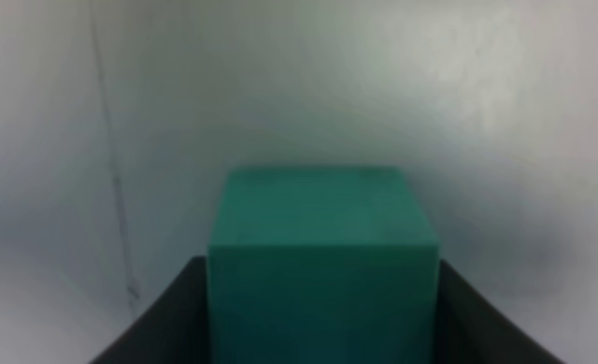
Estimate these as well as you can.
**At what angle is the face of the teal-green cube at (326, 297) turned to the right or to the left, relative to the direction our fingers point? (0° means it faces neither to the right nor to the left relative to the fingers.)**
5 degrees right

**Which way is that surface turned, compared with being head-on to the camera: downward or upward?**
Down

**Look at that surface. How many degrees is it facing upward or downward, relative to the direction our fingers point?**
13 degrees up

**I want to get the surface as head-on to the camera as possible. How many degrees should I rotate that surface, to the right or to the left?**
Turn it 7 degrees left

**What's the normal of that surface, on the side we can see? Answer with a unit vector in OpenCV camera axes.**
[0.07, 0.25, -0.97]

